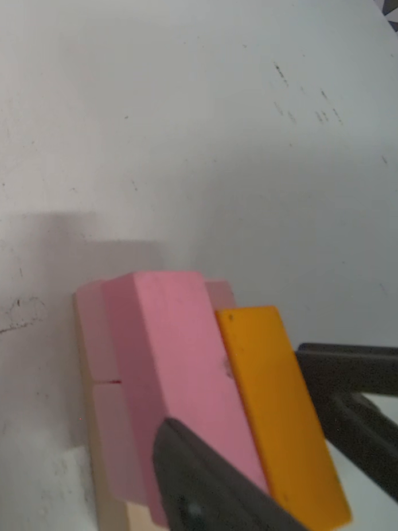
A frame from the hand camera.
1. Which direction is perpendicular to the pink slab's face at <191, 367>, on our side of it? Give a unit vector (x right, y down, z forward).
x=0.75, y=-0.31, z=-0.58
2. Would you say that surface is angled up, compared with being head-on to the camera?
Yes.
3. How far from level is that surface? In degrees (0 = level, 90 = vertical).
2°.
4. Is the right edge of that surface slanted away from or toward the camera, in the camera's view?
Away.
